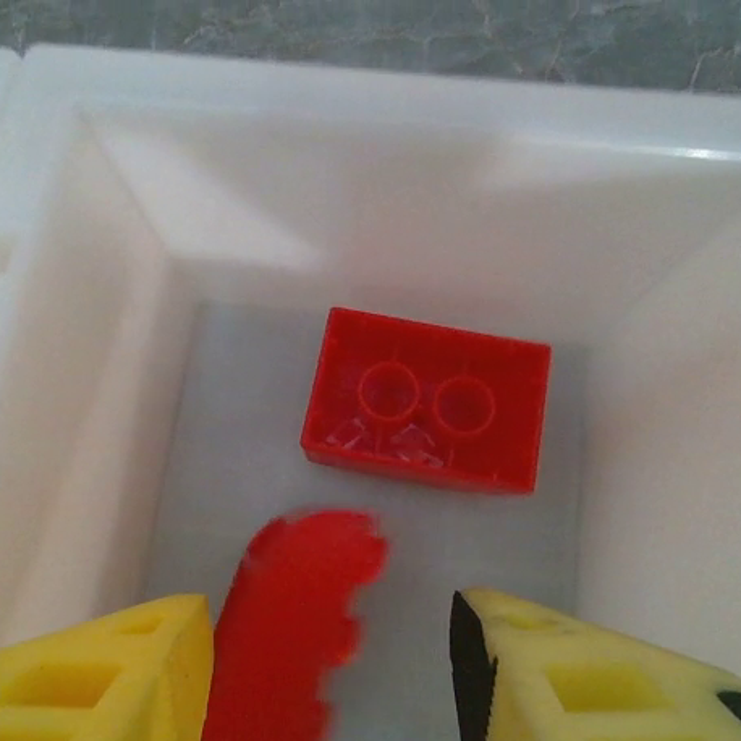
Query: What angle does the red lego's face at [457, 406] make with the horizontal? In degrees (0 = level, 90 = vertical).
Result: 8°
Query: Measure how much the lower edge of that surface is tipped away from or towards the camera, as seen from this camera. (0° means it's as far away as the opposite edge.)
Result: 5° towards the camera
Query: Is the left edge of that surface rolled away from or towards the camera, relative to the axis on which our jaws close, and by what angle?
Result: 3° away from the camera
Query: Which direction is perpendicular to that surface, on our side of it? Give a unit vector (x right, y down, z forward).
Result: [0.00, -0.15, -0.99]
